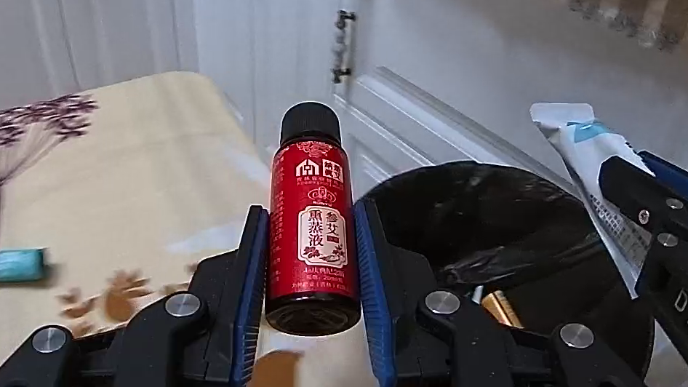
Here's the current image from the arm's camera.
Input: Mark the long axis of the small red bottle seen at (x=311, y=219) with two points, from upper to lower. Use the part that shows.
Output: (x=308, y=102) and (x=314, y=335)
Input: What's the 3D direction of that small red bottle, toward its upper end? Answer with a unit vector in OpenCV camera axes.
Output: x=-0.07, y=-0.81, z=0.59
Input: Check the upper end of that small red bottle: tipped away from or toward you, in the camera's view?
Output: away from me
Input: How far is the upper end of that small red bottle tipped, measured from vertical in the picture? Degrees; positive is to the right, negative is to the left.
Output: -2
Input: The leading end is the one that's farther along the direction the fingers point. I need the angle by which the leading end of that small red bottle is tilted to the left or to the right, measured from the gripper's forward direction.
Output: 1 degree to the left
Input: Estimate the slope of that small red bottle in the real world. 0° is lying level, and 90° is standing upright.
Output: 8 degrees
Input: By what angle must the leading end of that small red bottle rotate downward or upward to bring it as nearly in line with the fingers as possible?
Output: turn it 27 degrees downward
